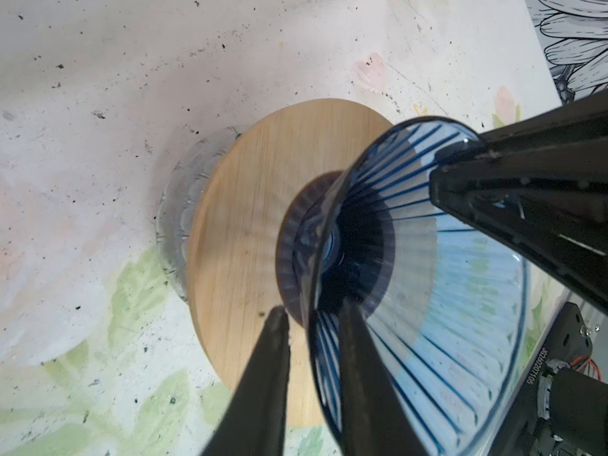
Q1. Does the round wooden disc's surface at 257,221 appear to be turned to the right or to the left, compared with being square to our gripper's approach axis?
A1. Right

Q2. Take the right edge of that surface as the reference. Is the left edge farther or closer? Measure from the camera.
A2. Closer

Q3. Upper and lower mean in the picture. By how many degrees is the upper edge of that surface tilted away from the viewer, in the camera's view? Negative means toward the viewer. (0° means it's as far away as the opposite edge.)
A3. -6

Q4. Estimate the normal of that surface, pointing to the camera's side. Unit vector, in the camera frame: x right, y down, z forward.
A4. [0.48, 0.10, -0.87]

